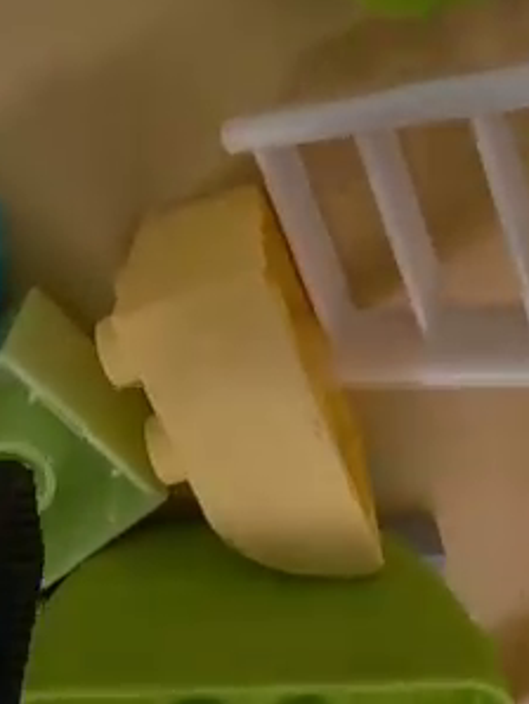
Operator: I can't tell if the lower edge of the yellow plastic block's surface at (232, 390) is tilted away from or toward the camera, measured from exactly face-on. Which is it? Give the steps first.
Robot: Normal (right, down, forward): (-0.09, 0.42, -0.90)
Result: Away
